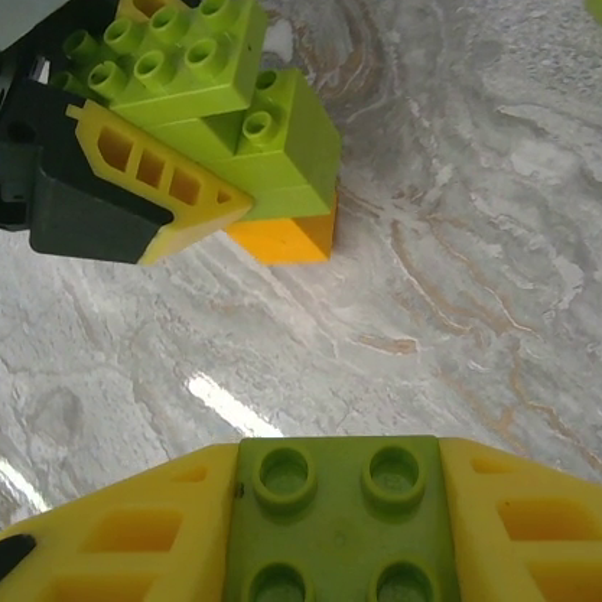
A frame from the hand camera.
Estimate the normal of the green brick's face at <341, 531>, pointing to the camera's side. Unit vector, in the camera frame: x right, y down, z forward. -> x=-0.09, y=-0.51, z=-0.86
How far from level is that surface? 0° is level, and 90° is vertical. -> 34°
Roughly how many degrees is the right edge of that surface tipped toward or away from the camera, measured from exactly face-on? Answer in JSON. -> {"direction": "toward", "degrees": 2}
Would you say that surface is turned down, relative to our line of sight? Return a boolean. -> False
